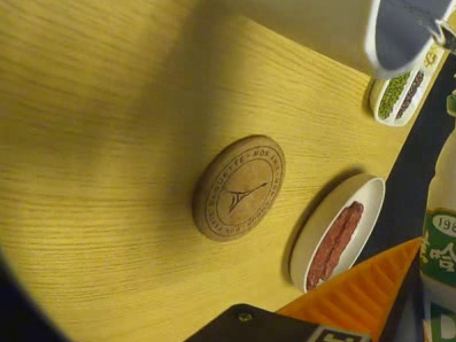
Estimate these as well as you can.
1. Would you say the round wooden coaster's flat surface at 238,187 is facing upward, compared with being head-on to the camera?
no
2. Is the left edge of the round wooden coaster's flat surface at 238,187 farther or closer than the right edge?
closer
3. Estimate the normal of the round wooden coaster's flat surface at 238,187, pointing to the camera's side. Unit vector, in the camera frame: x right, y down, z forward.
[0.65, 0.46, -0.60]
